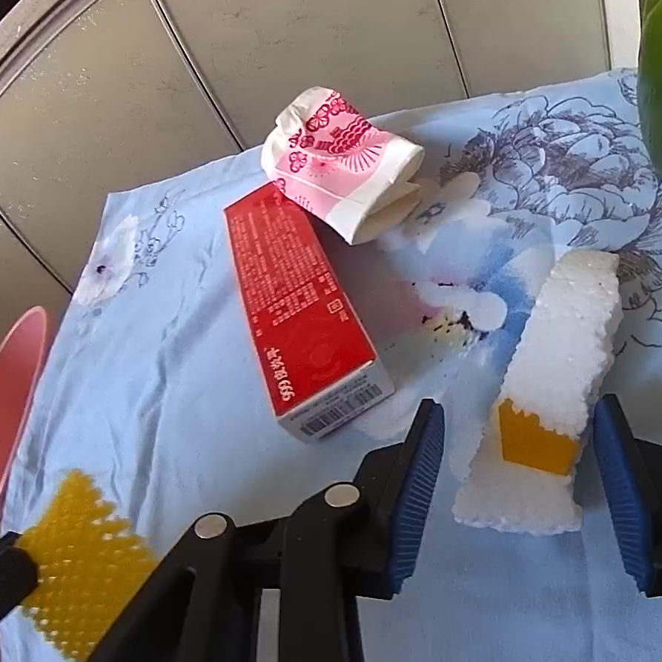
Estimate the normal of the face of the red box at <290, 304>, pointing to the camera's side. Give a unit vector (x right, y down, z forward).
(-0.41, -0.54, -0.73)
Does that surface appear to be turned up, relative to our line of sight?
Yes.
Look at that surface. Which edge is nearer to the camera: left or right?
The right edge.
